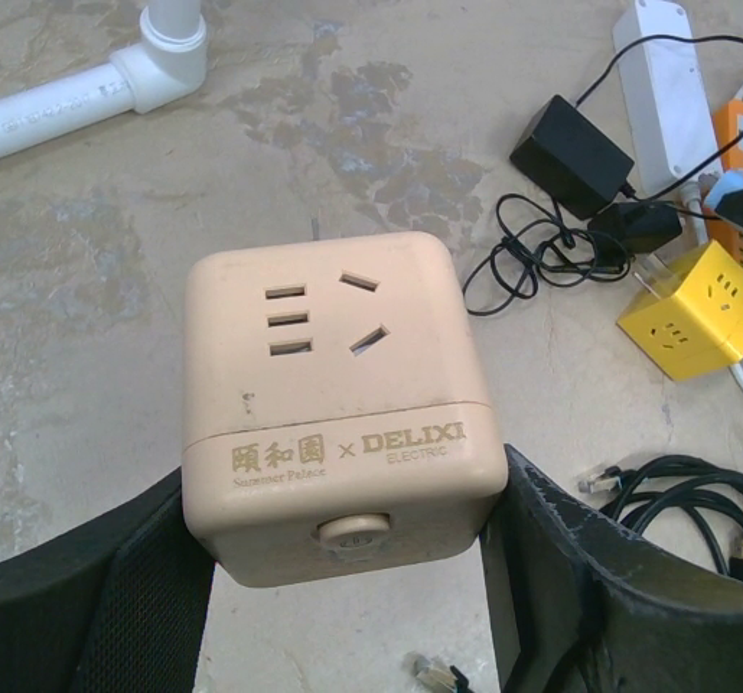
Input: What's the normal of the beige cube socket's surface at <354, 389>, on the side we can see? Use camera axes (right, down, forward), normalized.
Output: x=0.01, y=-0.50, z=-0.87
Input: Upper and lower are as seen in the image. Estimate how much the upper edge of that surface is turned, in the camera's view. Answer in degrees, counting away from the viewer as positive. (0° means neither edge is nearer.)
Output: 26
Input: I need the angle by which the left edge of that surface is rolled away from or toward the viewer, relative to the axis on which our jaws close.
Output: 2° toward the viewer
